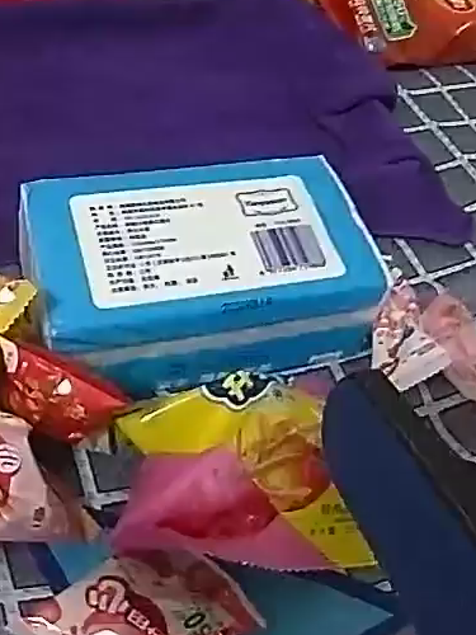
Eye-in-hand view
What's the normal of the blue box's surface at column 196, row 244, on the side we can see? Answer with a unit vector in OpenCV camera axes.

[0.22, -0.58, -0.78]

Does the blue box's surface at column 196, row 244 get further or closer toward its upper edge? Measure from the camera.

Further.

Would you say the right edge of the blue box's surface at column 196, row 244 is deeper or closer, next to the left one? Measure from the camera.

Deeper.

